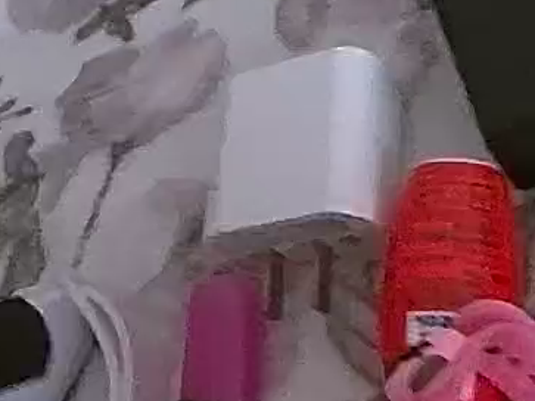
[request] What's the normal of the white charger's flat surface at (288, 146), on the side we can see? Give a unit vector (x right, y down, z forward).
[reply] [-0.51, -0.41, -0.75]
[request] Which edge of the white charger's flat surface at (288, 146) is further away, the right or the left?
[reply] The left edge.
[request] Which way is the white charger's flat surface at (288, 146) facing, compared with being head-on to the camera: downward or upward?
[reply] Upward.
